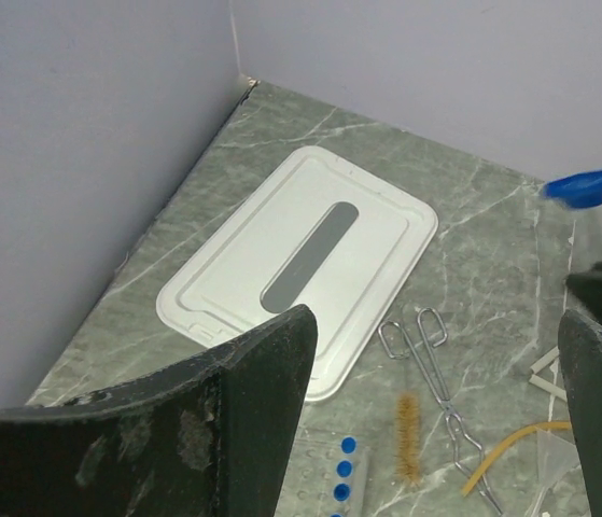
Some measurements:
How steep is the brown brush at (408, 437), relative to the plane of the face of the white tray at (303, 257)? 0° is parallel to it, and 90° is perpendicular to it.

0 deg.

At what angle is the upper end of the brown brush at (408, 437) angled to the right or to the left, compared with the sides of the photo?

0 deg.

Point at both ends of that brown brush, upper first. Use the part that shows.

(408, 392) and (408, 485)

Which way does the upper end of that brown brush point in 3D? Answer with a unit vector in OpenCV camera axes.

(0.11, -0.88, 0.46)

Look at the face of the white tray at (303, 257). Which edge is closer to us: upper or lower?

The lower edge.

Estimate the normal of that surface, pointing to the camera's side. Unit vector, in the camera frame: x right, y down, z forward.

(-0.04, -0.47, -0.88)

